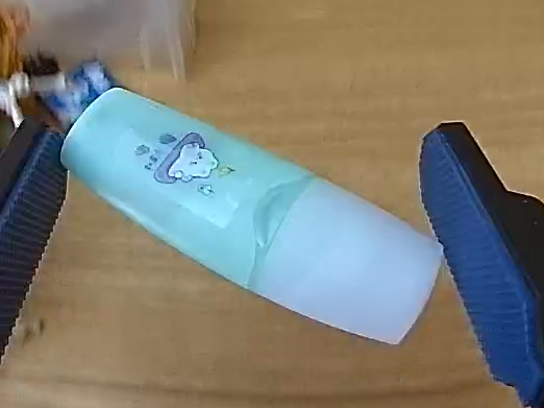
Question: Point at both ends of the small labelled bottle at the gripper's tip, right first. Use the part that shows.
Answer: x=424, y=306 and x=77, y=117

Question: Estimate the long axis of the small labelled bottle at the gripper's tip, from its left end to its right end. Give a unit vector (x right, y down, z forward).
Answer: [0.87, 0.47, -0.15]

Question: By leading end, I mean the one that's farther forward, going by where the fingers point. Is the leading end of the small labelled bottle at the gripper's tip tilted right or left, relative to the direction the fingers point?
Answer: left

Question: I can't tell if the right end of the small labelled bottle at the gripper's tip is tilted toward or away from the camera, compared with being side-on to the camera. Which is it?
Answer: toward

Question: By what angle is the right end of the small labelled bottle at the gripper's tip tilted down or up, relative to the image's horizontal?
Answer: 29° down

